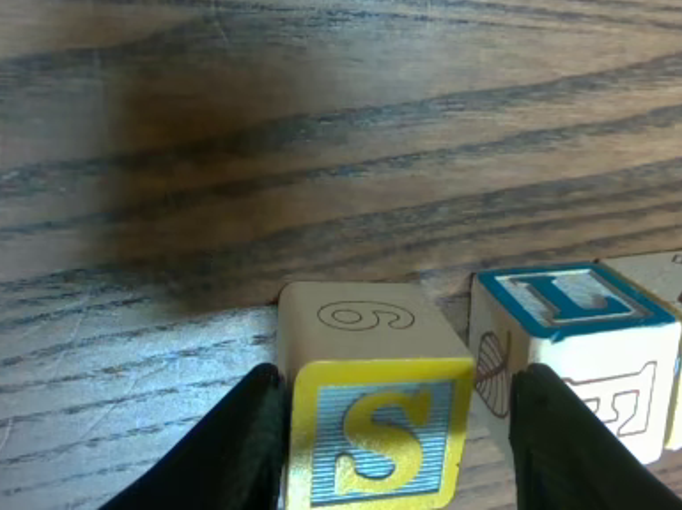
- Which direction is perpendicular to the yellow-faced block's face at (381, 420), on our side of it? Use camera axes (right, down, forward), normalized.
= [0.11, 0.26, -0.96]
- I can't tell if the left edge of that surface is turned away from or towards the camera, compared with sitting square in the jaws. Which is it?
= Towards.
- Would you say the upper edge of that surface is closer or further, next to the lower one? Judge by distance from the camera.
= Closer.
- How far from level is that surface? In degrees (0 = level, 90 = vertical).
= 7°.
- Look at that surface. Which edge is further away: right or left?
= Right.
